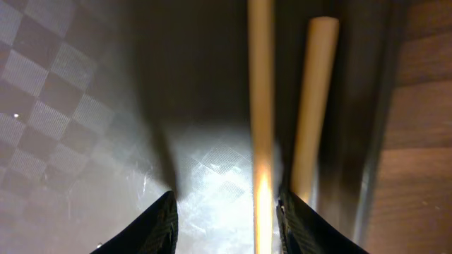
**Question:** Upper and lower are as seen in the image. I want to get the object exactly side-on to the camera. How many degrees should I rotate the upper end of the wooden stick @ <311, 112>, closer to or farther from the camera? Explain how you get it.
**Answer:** Ends: upper <323, 17>; lower <299, 201>
Axis, lower to upper (right, down, forward): x=-0.02, y=-0.92, z=-0.39
Result: turn it farther from the camera by 21°

